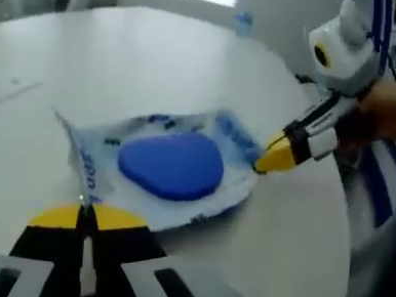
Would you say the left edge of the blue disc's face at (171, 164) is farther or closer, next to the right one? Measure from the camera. closer
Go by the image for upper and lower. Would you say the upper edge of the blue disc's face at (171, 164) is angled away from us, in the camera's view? yes
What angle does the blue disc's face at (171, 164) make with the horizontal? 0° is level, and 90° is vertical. 4 degrees
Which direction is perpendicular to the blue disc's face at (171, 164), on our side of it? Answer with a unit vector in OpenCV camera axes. (0.41, -0.69, -0.59)
